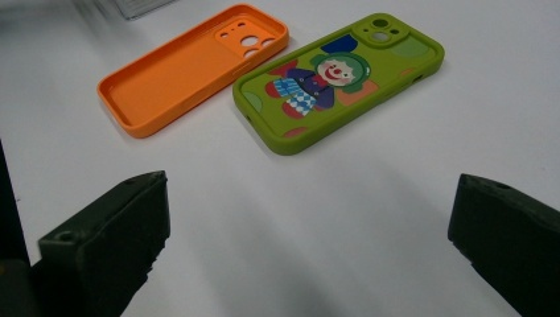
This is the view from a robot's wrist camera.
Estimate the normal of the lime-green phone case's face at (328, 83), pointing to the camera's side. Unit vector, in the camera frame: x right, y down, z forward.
[-0.10, -0.54, -0.83]
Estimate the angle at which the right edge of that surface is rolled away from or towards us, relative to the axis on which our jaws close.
Towards by 6°.
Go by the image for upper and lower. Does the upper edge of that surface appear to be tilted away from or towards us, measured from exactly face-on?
Away.
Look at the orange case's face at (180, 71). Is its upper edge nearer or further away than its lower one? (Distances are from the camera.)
Further away.
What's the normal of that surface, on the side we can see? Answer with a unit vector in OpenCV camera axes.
[-0.10, -0.54, -0.84]
